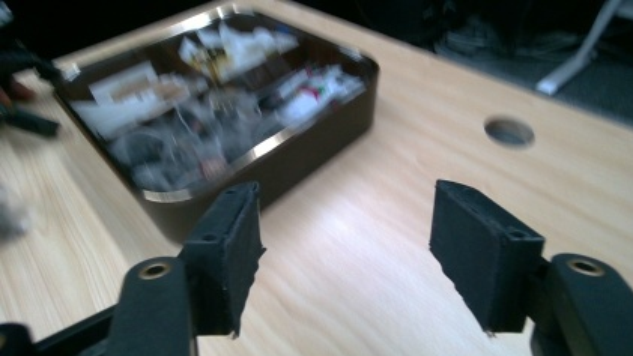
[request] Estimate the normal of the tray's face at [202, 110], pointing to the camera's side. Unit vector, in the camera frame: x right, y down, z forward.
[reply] x=-0.03, y=-0.69, z=-0.73
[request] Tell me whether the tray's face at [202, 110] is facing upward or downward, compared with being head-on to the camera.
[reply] up
